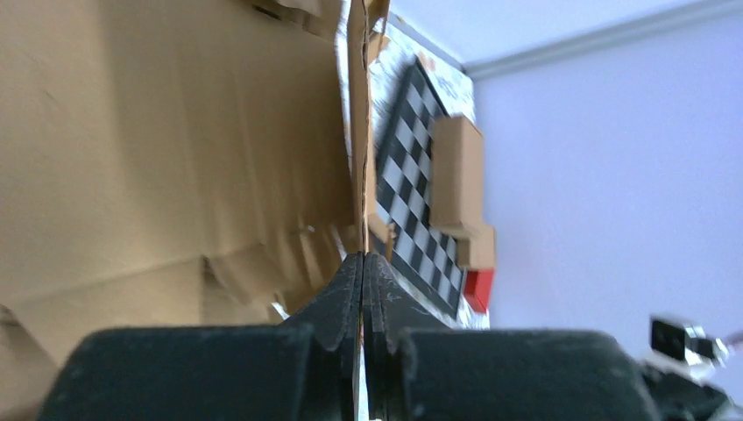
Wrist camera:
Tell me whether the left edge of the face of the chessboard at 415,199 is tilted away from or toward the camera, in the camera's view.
Toward the camera.
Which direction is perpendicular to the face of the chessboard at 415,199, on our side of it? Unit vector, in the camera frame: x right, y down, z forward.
(0.82, -0.06, -0.57)
